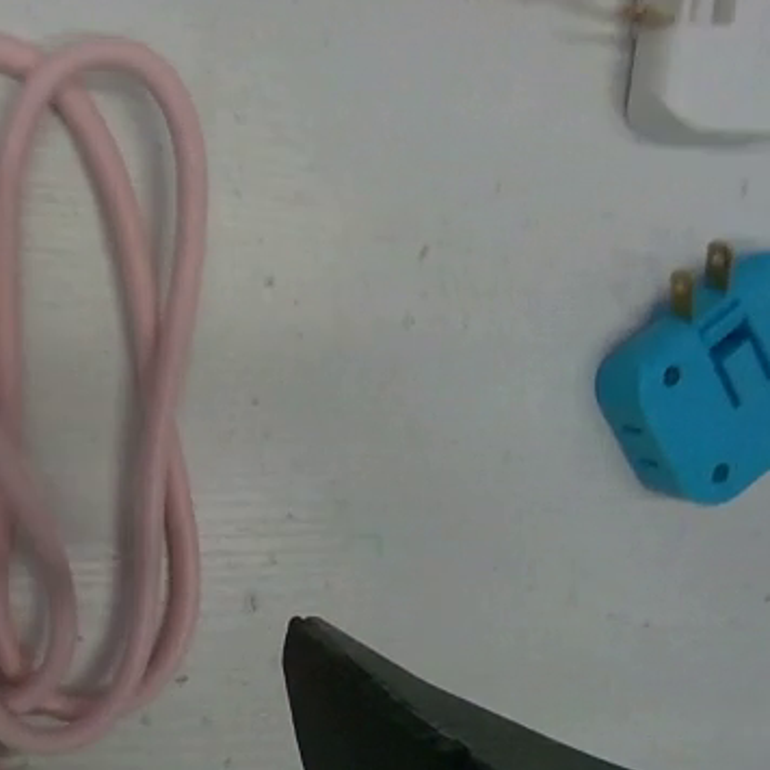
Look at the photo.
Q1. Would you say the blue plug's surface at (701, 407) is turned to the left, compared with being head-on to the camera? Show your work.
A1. Normal (right, down, forward): [0.49, 0.09, -0.87]
Result: no

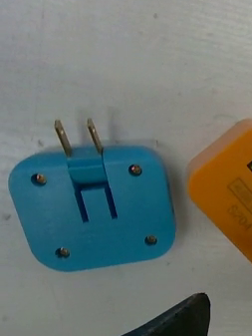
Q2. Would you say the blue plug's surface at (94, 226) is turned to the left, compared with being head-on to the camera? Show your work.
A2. Normal (right, down, forward): [-0.15, 0.20, -0.97]
Result: yes

